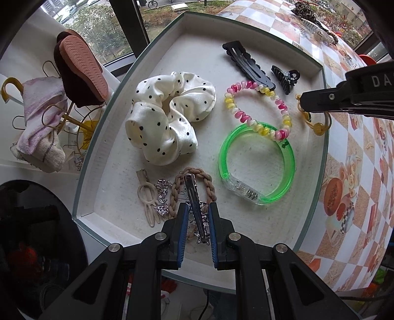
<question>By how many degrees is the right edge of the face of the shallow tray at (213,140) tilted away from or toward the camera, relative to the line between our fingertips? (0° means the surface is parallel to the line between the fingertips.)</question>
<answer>1° toward the camera</answer>
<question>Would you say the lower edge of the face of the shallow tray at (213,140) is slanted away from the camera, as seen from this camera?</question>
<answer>no</answer>
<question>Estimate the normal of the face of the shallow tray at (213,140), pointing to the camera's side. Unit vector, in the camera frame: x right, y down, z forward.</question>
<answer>[-0.02, -0.13, -0.99]</answer>
